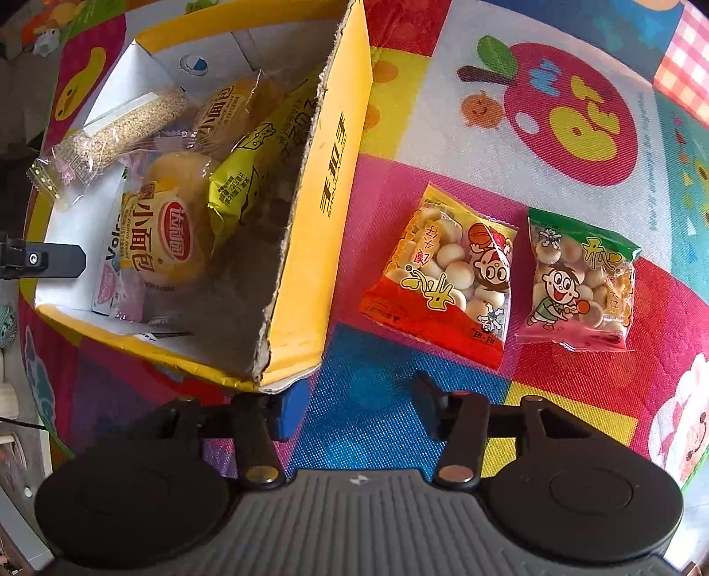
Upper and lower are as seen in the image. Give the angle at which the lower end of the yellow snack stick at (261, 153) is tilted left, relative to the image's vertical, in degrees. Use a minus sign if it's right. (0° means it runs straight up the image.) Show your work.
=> Ends: lower (203, 238); upper (327, 75)
Result: 37
